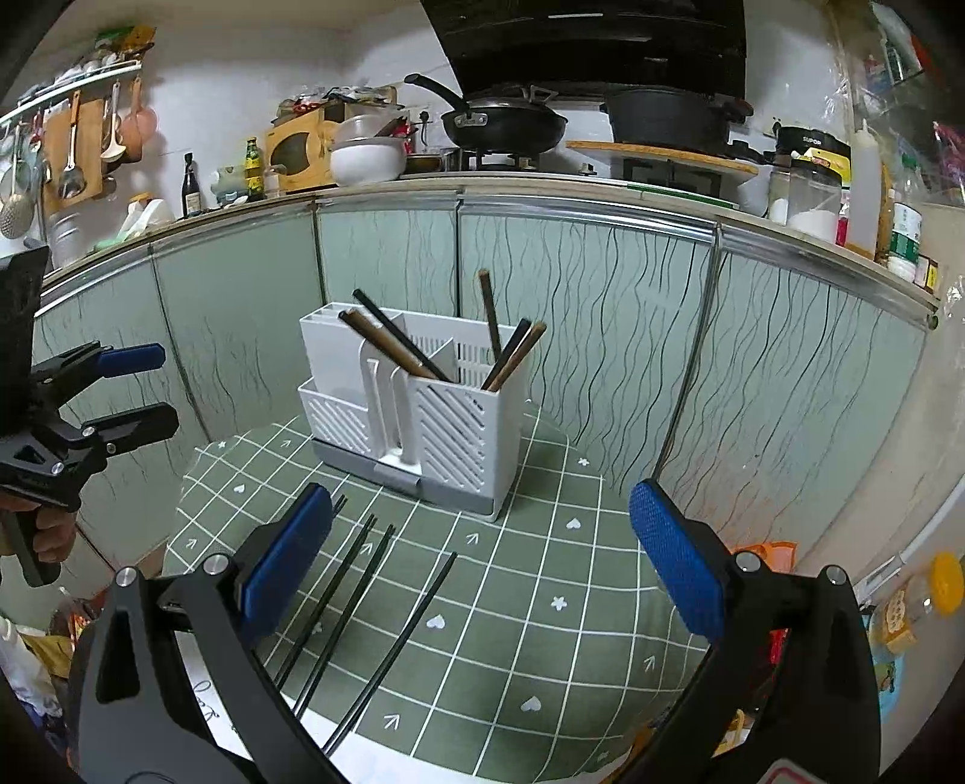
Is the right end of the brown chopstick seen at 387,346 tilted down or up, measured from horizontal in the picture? down
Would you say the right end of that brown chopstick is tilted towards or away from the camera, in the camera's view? away
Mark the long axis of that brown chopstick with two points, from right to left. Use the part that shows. 433,382 and 342,309
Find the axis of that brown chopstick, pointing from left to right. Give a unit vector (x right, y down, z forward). [0.58, 0.50, 0.64]
